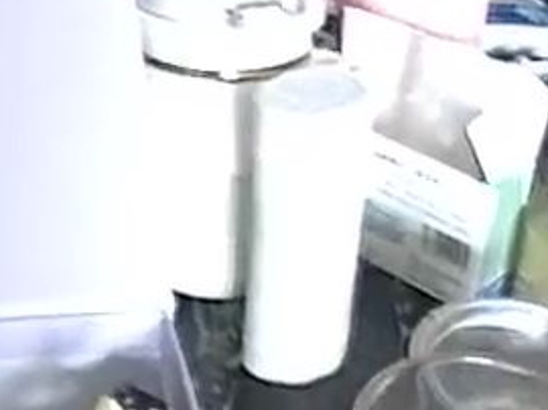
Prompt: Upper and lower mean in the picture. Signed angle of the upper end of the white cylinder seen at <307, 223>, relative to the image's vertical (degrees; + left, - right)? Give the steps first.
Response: Ends: upper <320, 61>; lower <289, 385>
Result: -5

